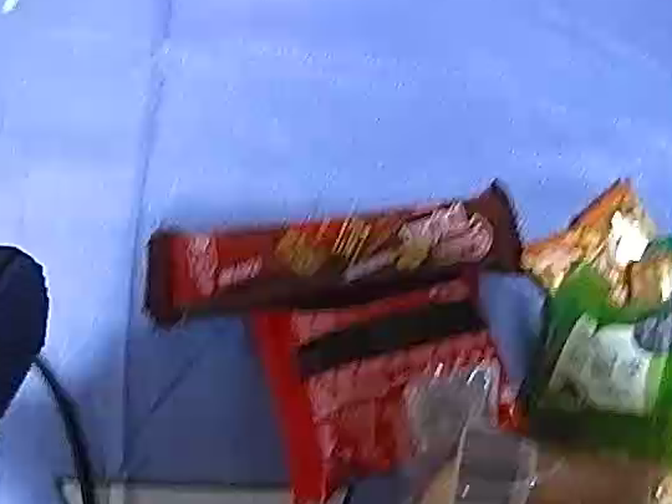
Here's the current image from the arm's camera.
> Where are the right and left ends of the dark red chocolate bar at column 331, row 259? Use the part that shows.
column 516, row 224 and column 144, row 286
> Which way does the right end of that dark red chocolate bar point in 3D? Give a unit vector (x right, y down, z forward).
[0.97, -0.17, 0.20]
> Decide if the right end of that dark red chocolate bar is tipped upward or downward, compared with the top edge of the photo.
upward
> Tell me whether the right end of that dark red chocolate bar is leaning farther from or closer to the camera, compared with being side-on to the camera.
farther from the camera
